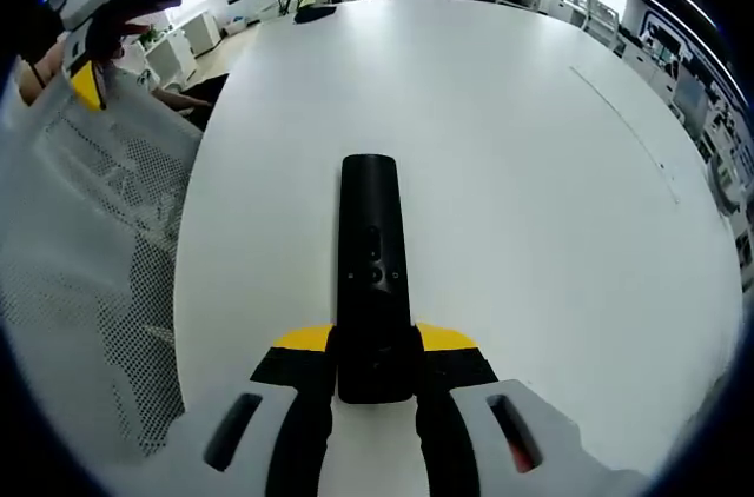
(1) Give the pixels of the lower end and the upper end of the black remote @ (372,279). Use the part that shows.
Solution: (378,403) and (367,154)
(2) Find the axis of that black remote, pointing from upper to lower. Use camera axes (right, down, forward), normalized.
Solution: [0.05, 0.93, -0.36]
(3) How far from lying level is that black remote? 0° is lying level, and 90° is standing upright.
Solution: 0 degrees
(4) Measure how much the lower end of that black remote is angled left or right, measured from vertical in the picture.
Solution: right by 3 degrees
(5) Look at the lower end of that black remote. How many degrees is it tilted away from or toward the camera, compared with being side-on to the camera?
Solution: toward by 18 degrees
